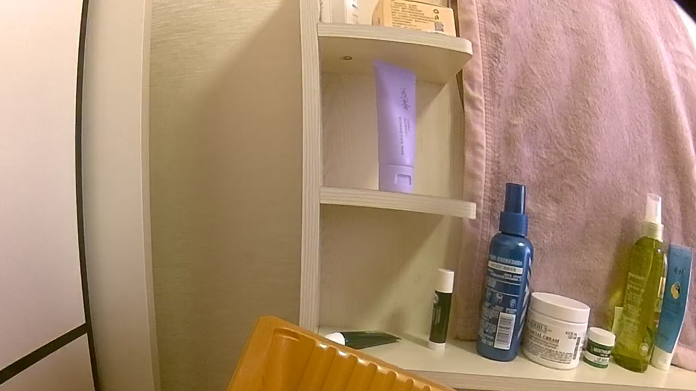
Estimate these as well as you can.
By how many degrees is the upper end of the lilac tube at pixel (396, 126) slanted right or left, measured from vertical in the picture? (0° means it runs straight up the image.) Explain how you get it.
Ends: upper (394, 61); lower (395, 191)
Result: 0°
